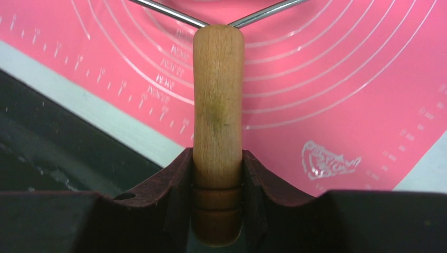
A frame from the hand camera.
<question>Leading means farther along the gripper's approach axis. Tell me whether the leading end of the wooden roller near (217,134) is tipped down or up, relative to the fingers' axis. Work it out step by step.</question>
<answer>Ends: upper (216,24); lower (218,246)
Axis, lower to upper (right, down, forward): [-0.01, -1.00, 0.02]
Fingers: [-0.01, -0.77, 0.64]
Result: up</answer>
